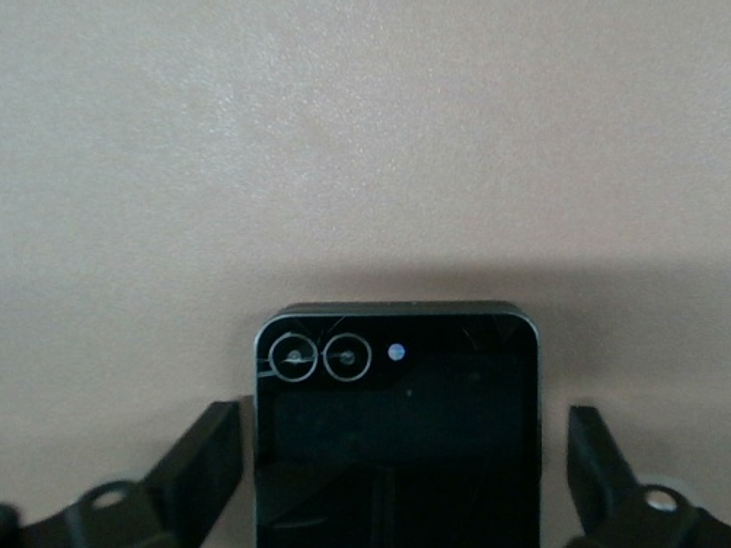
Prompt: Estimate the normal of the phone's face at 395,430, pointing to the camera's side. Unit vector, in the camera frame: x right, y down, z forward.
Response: x=-0.10, y=0.10, z=-0.99

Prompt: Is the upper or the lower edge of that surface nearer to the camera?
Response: Upper

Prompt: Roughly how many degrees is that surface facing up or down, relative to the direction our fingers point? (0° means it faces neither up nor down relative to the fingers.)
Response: 6 degrees up

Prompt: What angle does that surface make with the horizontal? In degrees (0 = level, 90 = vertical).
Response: 2 degrees

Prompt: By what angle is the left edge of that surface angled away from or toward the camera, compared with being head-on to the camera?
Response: 3 degrees away

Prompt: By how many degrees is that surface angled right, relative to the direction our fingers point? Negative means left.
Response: 2

